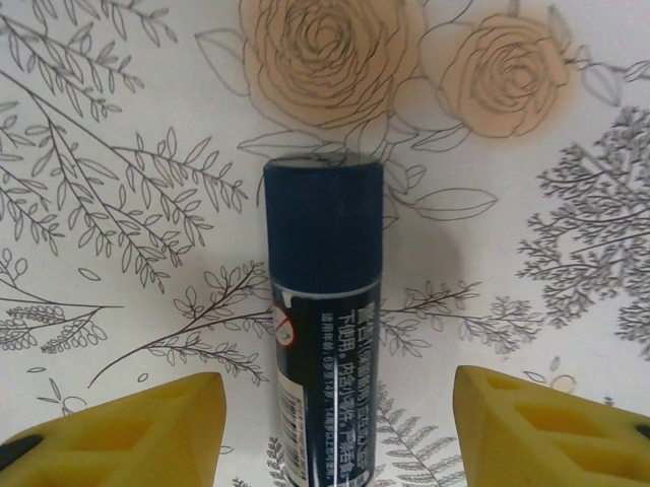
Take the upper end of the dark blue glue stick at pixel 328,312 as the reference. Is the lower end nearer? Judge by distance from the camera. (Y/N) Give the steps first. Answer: Ends: lower 329,486; upper 328,158
Axis, upper to lower (right, down, forward): (0.01, 0.95, 0.30)
Result: N
